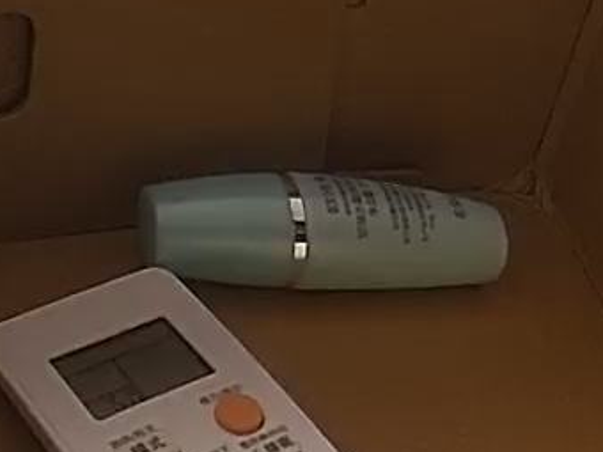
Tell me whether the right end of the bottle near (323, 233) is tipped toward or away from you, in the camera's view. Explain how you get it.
Ends: right (506, 247); left (139, 227)
Axis, left to right (right, down, forward): [0.95, 0.01, 0.31]
Result: away from me

